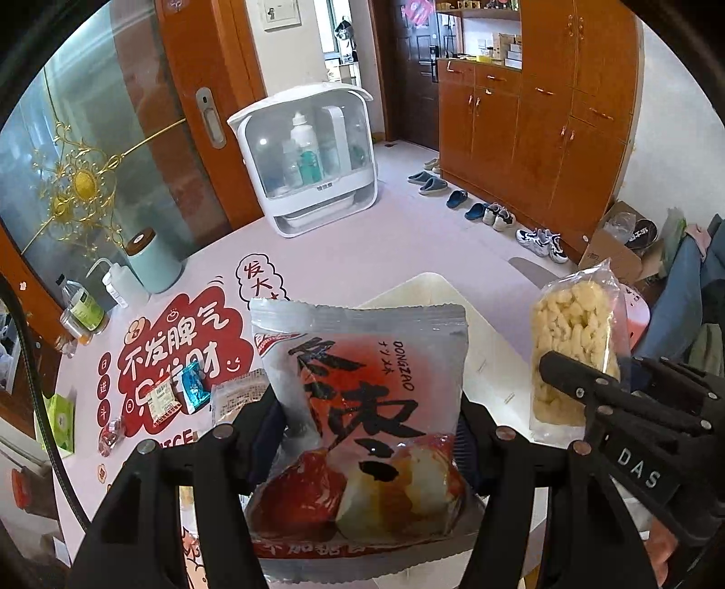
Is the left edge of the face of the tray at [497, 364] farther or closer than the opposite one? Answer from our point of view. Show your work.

Normal (right, down, forward): (-0.87, 0.40, -0.28)
Result: farther

